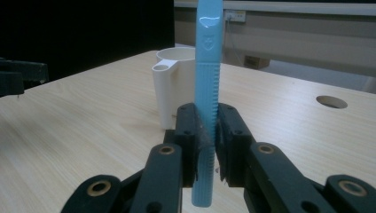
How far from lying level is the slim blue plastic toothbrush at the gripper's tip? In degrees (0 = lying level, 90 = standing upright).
74°.
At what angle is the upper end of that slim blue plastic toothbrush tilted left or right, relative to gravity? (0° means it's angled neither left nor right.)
Left by 2°.
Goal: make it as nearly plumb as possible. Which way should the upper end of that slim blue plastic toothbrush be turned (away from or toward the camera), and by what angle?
Turn it toward the camera by 16°.
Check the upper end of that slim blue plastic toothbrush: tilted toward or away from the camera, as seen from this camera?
Toward.
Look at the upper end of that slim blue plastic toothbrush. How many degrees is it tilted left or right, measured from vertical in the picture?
Right by 1°.
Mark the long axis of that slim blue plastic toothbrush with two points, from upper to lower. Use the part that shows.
(208, 0) and (206, 207)
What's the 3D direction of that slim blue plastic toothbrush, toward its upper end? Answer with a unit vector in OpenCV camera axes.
[-0.02, -0.96, -0.27]
